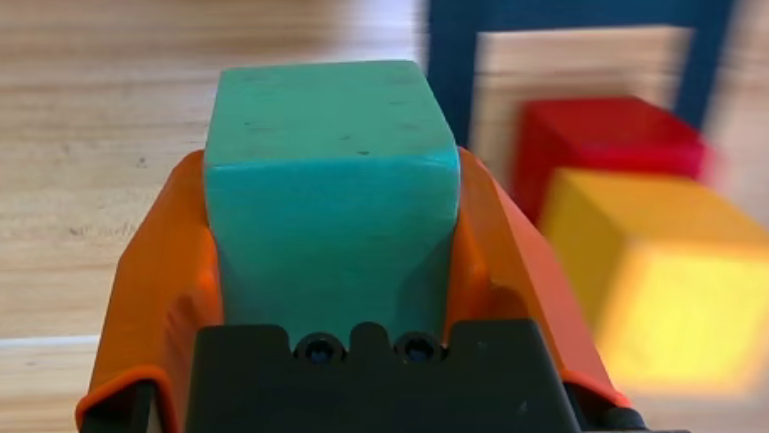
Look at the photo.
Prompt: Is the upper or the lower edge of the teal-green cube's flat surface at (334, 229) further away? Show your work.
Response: Normal (right, down, forward): [0.13, 0.61, -0.78]
Result: Lower.

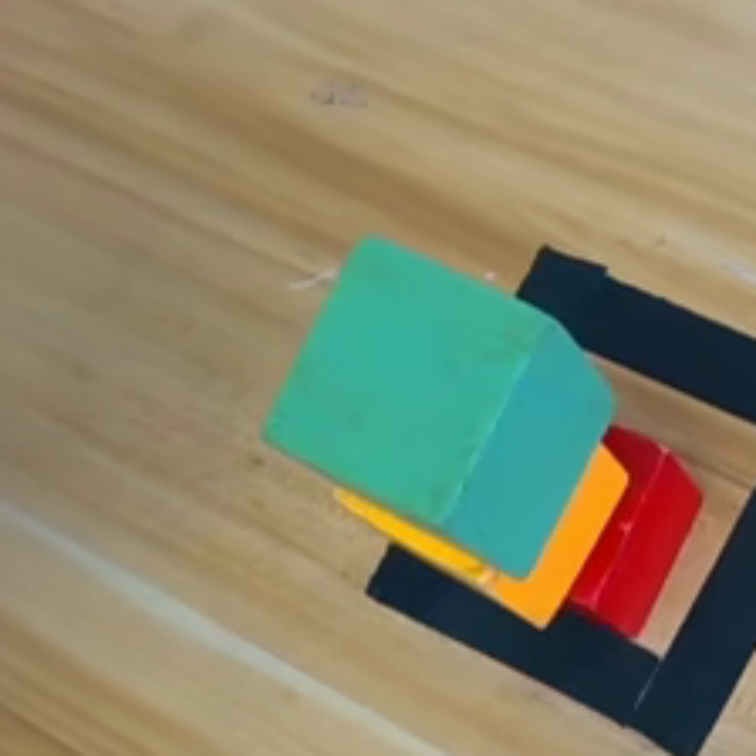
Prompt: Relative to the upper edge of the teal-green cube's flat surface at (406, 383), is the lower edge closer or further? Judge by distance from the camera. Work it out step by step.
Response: Normal (right, down, forward): [-0.42, -0.35, -0.84]
Result: Closer.

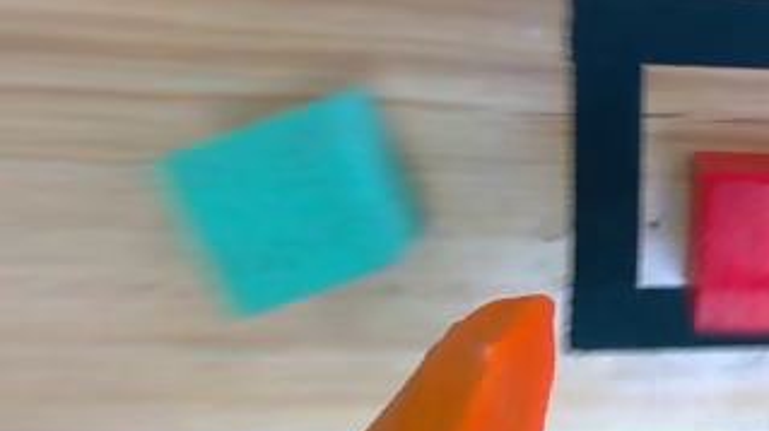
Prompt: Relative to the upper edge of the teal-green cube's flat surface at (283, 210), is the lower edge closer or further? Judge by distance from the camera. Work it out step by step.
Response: Normal (right, down, forward): [-0.22, 0.21, -0.95]
Result: Further.

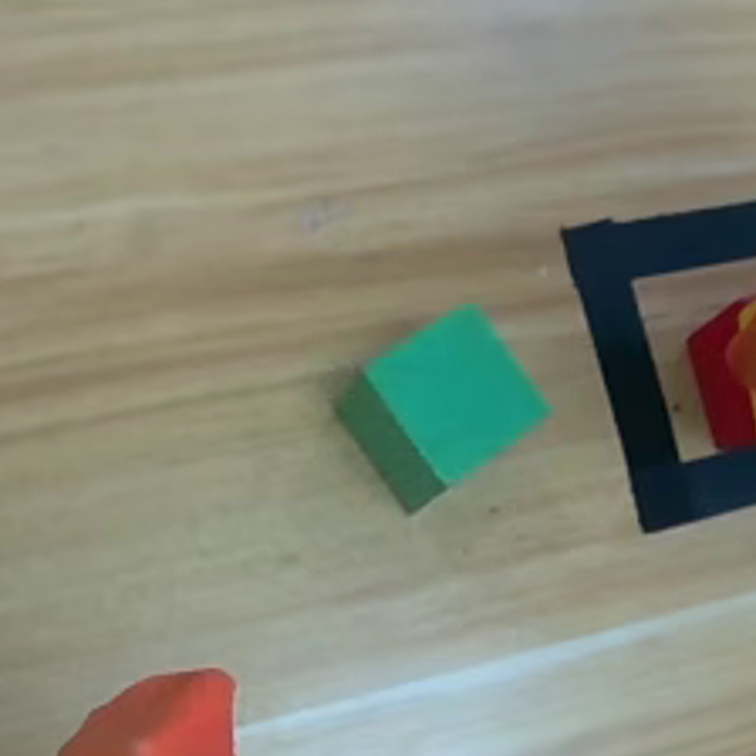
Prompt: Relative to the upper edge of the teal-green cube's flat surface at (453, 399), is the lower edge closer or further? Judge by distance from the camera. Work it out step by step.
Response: Normal (right, down, forward): [0.22, -0.29, -0.93]
Result: Closer.

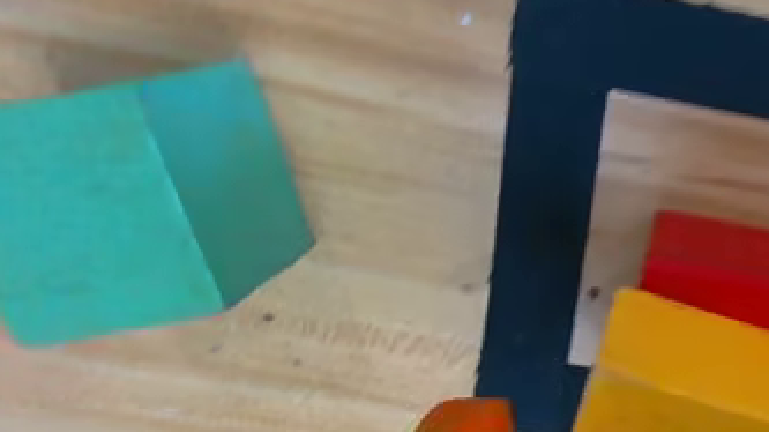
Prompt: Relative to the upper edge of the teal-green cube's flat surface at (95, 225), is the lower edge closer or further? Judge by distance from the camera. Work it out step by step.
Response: Normal (right, down, forward): [-0.31, 0.24, -0.92]
Result: Further.

